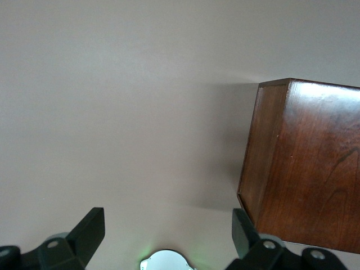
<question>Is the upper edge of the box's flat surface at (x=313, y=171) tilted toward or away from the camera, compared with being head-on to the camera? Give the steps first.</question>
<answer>Normal (right, down, forward): (-0.07, 0.18, -0.98)
Result: Toward the camera.</answer>
